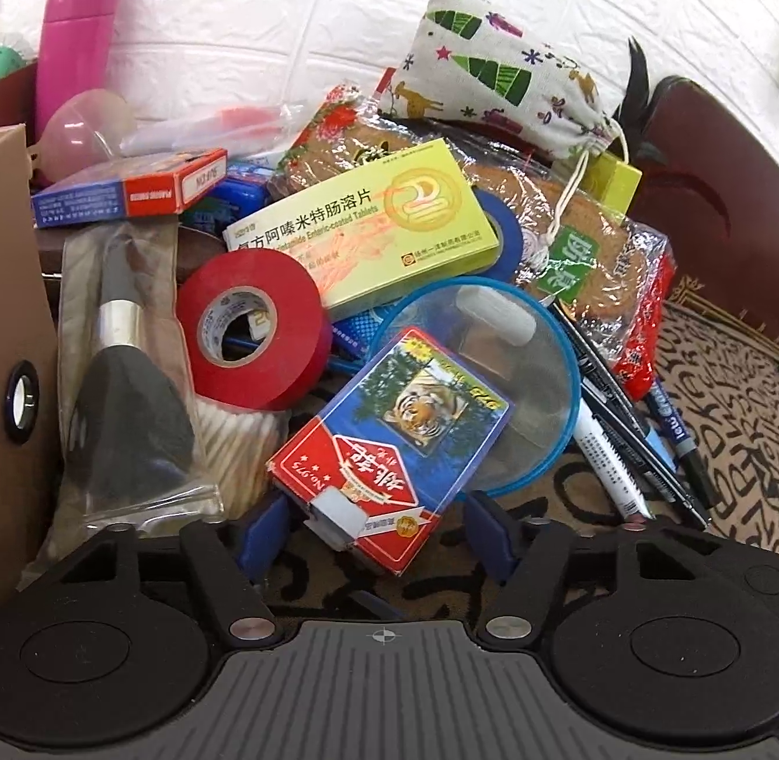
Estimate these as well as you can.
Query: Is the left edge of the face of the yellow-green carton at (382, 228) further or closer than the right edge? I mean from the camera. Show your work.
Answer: Normal (right, down, forward): x=-0.14, y=-0.12, z=-0.98
Result: further
